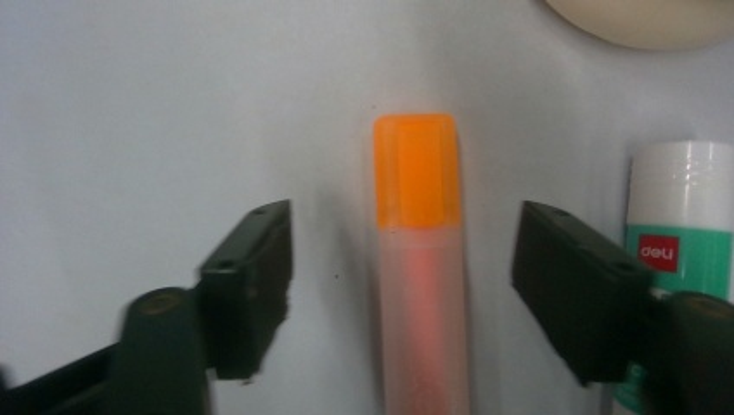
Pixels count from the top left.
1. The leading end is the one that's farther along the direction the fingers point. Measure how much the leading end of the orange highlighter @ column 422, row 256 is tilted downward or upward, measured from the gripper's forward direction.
Up by 71°.
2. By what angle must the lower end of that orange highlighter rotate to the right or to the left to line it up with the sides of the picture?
Turn it left by 4°.
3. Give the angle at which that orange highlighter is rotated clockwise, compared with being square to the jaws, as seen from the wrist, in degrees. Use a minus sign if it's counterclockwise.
-4
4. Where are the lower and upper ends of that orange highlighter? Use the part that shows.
column 432, row 414 and column 412, row 113
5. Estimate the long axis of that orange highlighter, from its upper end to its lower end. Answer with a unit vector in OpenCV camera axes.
(0.06, 1.00, -0.02)
